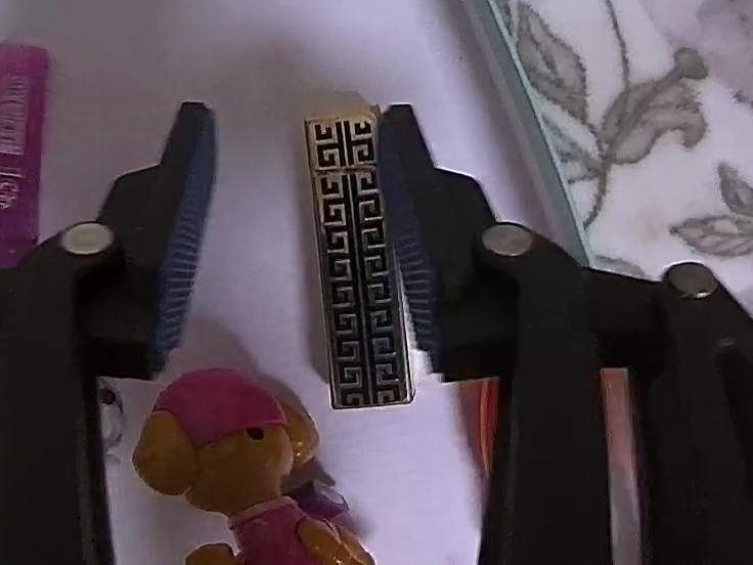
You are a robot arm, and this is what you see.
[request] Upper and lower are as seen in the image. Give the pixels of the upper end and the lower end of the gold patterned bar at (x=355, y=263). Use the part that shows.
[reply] (x=336, y=113) and (x=373, y=410)
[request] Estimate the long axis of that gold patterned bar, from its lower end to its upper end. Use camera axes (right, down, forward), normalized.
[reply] [-0.14, -0.99, -0.06]
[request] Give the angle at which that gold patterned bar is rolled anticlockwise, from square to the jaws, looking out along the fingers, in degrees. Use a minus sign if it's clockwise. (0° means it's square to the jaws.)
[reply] 8
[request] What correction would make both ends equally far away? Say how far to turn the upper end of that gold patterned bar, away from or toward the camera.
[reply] Turn it away from the camera by 2°.
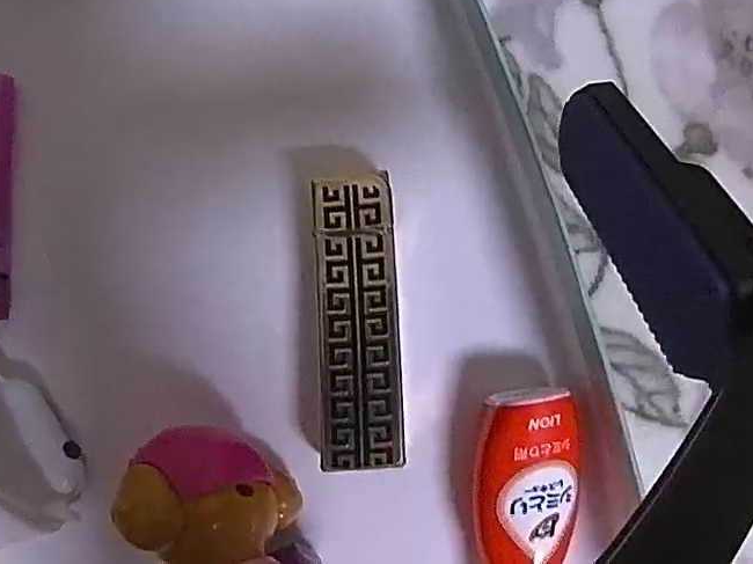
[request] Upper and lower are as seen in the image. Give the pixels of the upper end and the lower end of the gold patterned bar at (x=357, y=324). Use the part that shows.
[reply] (x=346, y=175) and (x=365, y=469)
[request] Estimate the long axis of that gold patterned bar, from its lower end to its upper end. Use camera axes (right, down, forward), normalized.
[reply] [-0.09, -0.99, 0.05]
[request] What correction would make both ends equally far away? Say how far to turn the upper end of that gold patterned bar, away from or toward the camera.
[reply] 0°.
